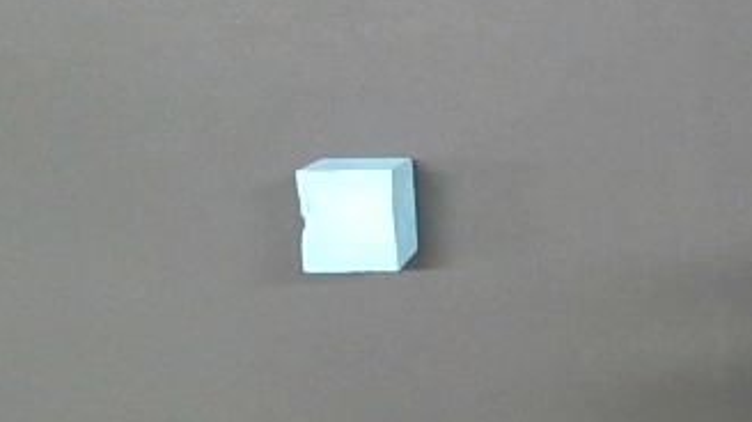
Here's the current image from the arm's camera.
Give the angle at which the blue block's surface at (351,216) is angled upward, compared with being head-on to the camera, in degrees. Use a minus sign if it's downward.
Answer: -12
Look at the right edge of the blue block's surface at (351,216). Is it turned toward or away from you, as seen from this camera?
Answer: toward
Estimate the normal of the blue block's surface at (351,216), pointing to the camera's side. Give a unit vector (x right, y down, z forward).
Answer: [-0.20, 0.20, -0.96]
